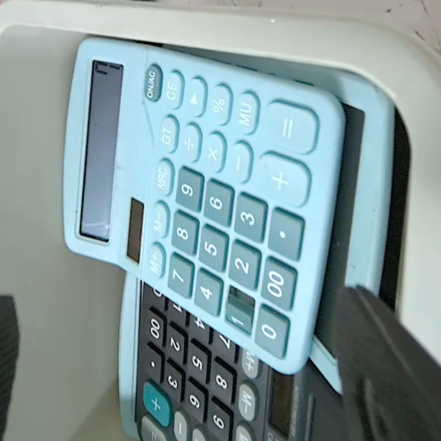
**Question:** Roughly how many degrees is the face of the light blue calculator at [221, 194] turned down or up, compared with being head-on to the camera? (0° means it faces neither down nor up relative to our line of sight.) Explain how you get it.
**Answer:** Normal (right, down, forward): [-0.55, 0.30, -0.78]
Result: 18 deg down

